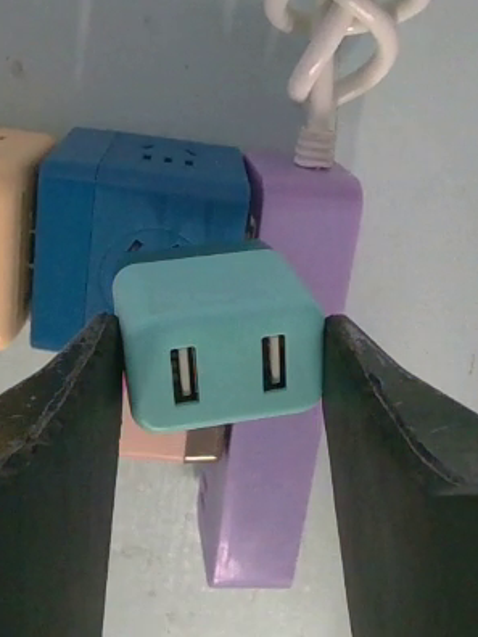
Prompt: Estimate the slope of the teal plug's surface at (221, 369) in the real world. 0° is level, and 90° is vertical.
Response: 7 degrees

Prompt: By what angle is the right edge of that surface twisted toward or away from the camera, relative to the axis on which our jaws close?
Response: away by 7 degrees

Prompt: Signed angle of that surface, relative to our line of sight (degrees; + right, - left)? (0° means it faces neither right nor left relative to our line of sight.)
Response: 6

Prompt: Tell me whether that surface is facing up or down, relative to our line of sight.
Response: down

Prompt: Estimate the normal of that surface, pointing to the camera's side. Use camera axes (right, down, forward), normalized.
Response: x=0.12, y=0.33, z=-0.94

